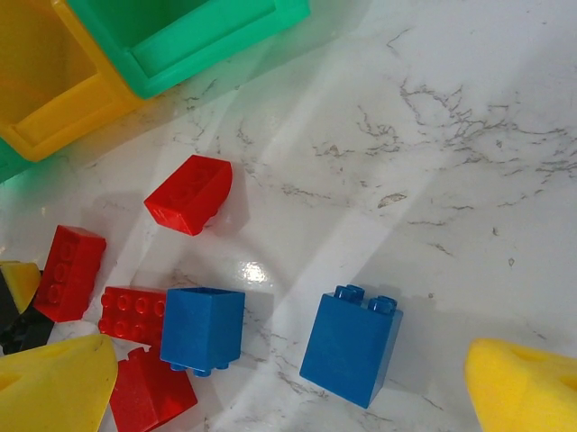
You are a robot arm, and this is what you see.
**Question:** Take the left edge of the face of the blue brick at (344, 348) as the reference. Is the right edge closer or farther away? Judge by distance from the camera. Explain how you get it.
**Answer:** Normal (right, down, forward): [-0.46, -0.14, -0.88]
Result: Closer.

